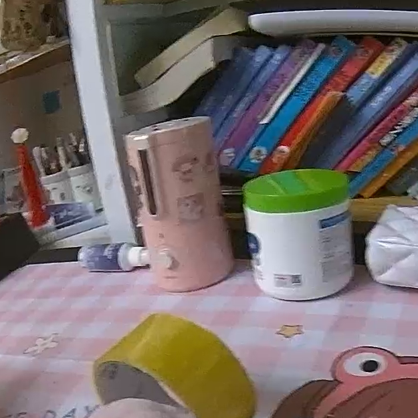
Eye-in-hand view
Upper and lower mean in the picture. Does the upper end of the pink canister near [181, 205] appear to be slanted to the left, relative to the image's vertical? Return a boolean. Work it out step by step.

Ends: upper [167, 121]; lower [198, 290]
Result: True

